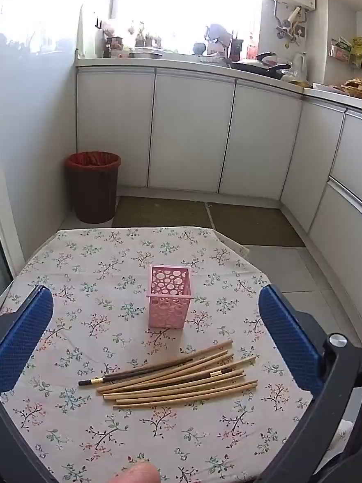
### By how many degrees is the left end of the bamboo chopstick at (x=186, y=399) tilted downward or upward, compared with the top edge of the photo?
9 degrees down

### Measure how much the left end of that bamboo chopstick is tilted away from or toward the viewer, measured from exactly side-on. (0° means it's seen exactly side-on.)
13 degrees toward

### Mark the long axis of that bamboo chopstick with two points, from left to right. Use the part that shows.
(x=113, y=406) and (x=257, y=383)

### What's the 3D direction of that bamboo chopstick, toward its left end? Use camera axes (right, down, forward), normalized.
[-0.97, 0.04, -0.25]

